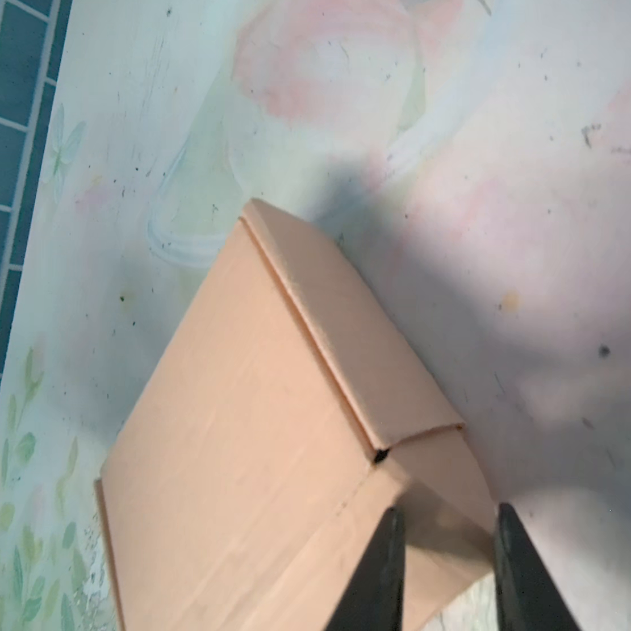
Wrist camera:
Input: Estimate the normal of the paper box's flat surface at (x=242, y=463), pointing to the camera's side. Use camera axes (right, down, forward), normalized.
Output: x=-0.77, y=-0.10, z=-0.63
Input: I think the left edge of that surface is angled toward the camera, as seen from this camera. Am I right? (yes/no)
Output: No
